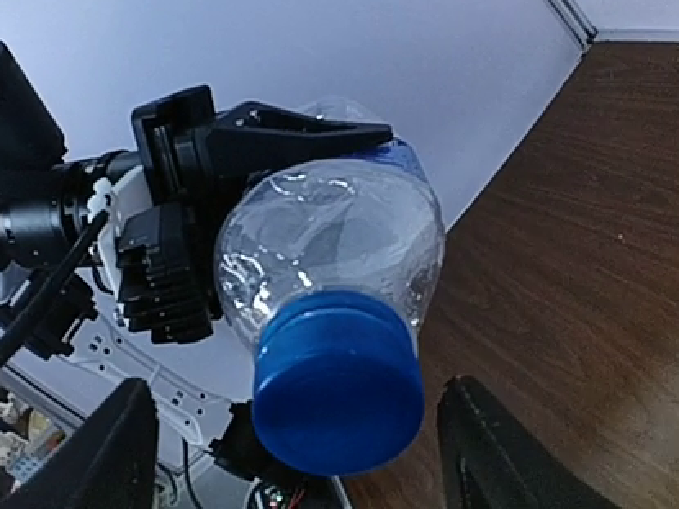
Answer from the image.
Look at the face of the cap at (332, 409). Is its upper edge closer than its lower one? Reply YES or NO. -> YES
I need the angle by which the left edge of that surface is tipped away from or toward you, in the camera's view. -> away by 1 degree
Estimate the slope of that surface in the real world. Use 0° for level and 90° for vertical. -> 79 degrees
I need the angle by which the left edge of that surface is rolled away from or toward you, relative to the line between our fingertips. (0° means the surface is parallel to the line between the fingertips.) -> away by 4 degrees
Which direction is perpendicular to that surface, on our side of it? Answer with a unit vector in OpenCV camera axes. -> (0.00, 0.38, -0.93)
